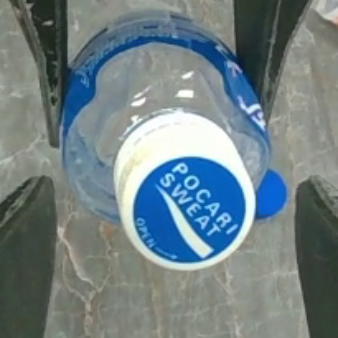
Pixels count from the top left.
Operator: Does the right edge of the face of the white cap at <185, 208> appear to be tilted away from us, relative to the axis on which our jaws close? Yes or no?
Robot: yes
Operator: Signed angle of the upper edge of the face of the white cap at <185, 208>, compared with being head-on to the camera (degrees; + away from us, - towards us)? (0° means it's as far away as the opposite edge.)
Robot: -18
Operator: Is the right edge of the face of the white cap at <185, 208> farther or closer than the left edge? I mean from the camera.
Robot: farther
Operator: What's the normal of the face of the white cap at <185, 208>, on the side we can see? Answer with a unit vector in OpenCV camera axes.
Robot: x=0.15, y=0.25, z=-0.96
